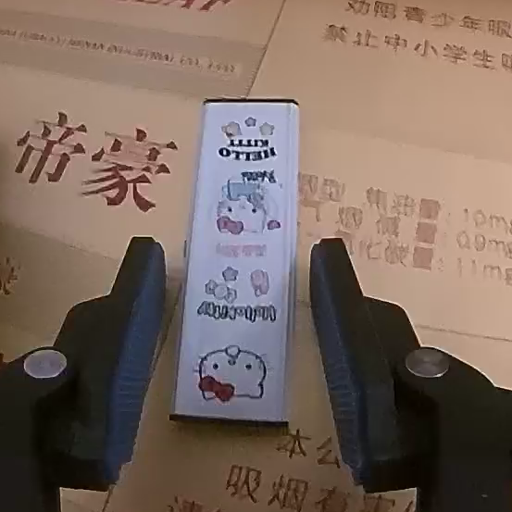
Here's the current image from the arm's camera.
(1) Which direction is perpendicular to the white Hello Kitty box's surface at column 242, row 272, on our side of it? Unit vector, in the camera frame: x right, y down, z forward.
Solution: (-0.12, -0.29, -0.95)
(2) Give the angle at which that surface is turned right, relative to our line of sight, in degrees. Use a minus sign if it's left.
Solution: -9
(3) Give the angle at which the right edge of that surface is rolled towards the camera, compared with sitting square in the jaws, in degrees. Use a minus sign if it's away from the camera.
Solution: 9
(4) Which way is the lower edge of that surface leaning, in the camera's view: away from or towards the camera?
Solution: towards
